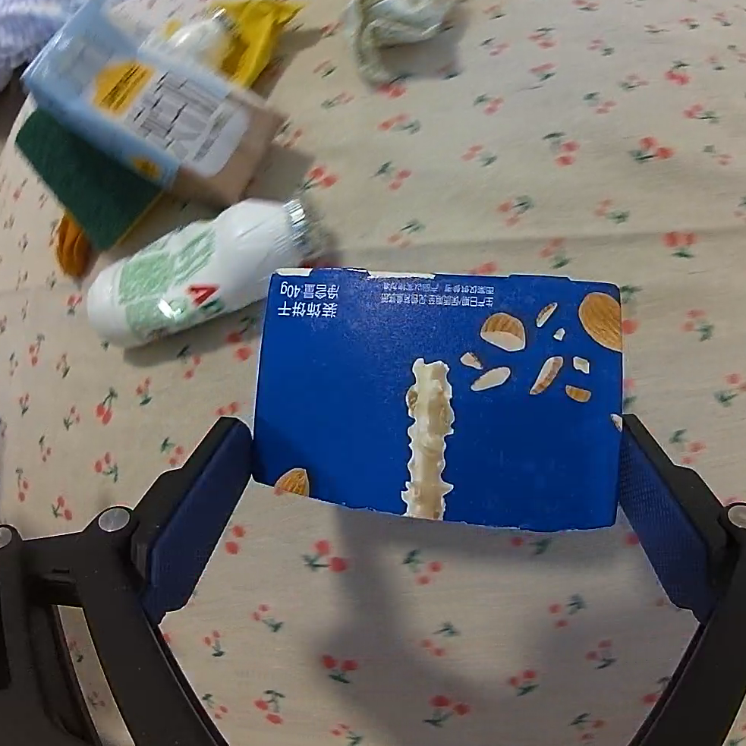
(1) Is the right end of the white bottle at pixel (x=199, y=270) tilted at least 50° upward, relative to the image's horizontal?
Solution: No.
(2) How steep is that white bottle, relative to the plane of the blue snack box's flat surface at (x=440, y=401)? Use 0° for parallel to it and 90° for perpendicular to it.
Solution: 1°.
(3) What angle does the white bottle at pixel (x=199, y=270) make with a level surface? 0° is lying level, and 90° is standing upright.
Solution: 5°.
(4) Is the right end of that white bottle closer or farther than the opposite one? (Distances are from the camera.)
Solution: Closer.
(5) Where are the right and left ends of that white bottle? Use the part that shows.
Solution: (x=310, y=216) and (x=93, y=330)
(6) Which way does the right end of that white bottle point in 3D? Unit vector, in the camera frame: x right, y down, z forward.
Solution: x=0.90, y=-0.35, z=-0.24
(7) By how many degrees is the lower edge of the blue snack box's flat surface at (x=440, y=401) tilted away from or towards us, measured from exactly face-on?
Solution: Towards us by 3°.
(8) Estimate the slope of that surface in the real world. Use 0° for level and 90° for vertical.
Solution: 4°.
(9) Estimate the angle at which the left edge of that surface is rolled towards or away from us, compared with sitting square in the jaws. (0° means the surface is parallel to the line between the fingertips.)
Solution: Away from us by 10°.
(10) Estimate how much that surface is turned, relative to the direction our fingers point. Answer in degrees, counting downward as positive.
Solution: -31
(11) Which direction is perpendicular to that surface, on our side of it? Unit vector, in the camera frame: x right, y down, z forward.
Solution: x=-0.28, y=-0.12, z=-0.95
